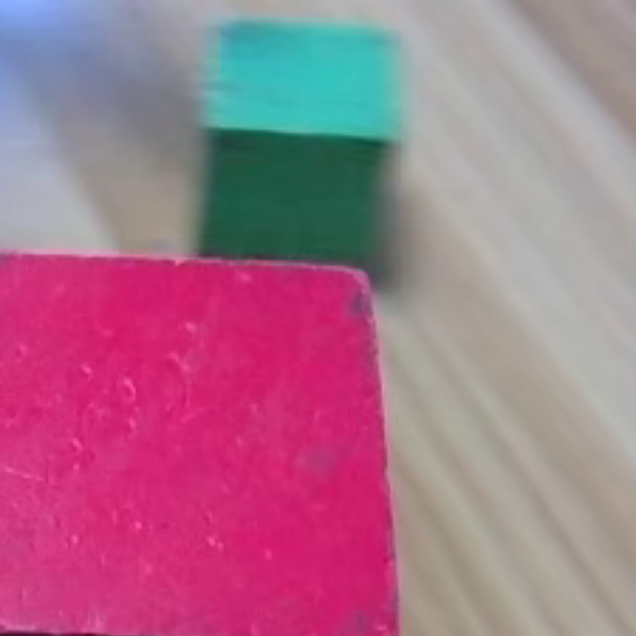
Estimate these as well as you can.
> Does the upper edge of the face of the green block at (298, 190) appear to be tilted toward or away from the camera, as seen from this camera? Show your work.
Normal (right, down, forward): (-0.06, 0.70, -0.71)
Result: toward the camera
